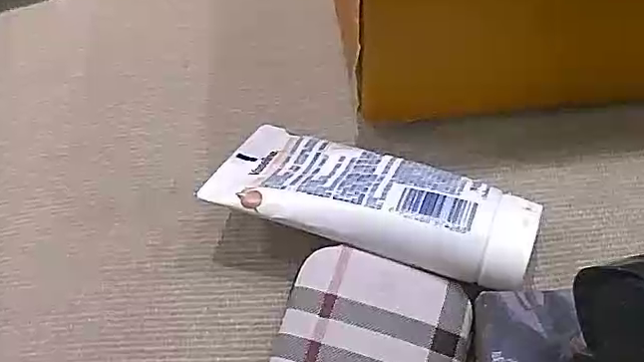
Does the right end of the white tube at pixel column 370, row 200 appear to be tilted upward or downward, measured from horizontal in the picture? Downward.
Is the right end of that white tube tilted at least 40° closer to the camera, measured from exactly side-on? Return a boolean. False
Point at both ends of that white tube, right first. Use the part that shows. column 532, row 254 and column 208, row 151
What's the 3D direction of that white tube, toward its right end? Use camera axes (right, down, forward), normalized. x=0.89, y=0.28, z=-0.35
